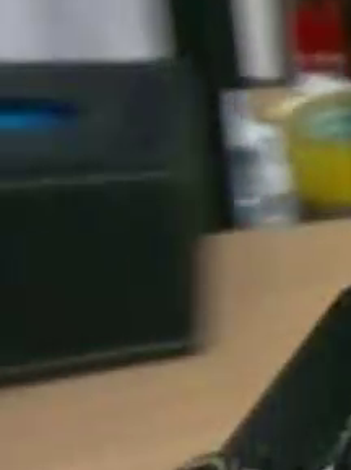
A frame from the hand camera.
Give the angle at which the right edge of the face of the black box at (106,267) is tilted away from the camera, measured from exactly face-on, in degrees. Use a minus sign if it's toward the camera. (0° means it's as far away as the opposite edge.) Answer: -6
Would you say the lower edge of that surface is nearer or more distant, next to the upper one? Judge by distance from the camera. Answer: More distant.
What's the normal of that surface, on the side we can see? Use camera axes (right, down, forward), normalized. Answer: (-0.05, 0.43, -0.90)
